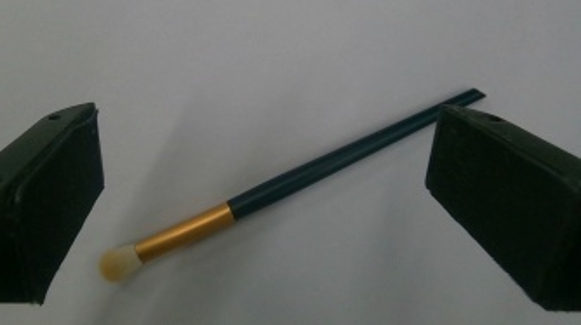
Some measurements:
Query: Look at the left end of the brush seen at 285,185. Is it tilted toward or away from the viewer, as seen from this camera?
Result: toward the viewer
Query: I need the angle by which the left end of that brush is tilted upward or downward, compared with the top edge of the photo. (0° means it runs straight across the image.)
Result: downward by 26 degrees
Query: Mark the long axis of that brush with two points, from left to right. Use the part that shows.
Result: 101,272 and 480,91
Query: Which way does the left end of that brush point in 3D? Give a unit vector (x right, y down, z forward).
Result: (-0.88, 0.42, -0.24)
